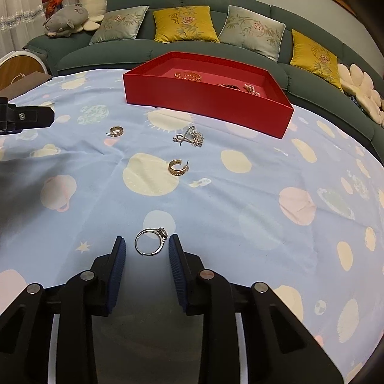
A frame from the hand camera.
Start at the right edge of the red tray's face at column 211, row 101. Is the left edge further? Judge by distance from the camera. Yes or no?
yes
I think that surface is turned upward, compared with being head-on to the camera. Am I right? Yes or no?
no
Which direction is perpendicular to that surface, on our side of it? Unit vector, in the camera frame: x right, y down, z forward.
[-0.26, 0.75, -0.60]
